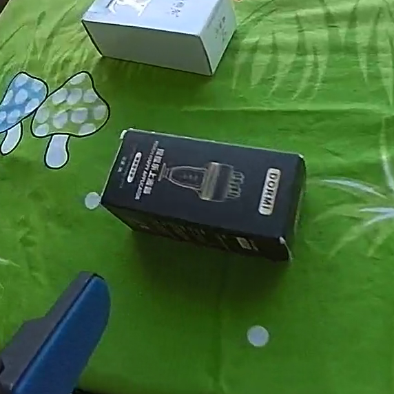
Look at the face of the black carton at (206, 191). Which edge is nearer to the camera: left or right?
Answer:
Right.
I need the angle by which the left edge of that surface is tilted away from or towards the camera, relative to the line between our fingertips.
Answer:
5° away.
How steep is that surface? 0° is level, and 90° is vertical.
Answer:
1°.
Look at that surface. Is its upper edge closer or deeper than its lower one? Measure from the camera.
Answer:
Deeper.
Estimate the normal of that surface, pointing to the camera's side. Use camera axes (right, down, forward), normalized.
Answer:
[-0.25, -0.35, -0.90]
